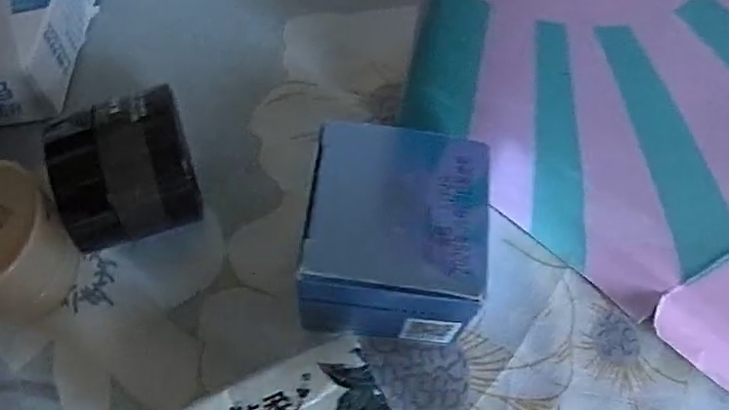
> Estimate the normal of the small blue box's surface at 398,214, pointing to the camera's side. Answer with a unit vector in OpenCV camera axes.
[0.07, -0.45, -0.89]
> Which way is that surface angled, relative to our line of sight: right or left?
Right.
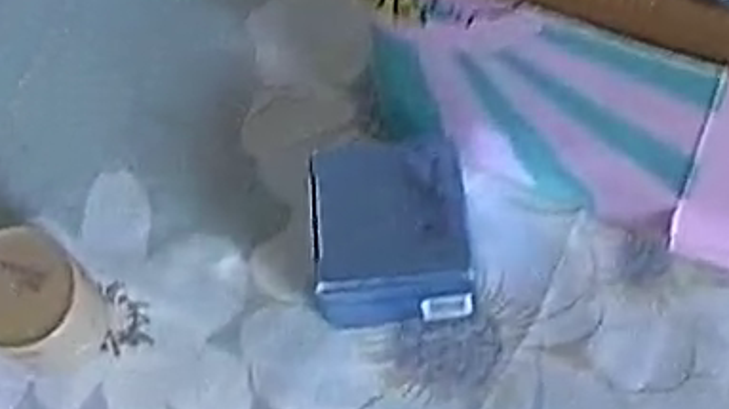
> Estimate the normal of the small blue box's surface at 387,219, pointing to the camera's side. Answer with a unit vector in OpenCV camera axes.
[-0.10, -0.36, -0.93]
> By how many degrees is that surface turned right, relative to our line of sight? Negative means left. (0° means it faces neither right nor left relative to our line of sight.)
-5
